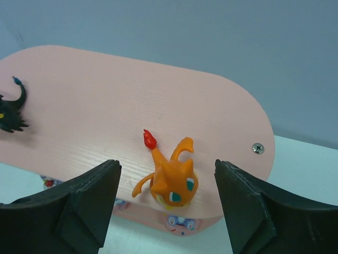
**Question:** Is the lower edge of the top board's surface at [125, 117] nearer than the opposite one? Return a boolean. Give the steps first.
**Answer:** Normal (right, down, forward): (-0.04, -0.43, -0.90)
Result: True

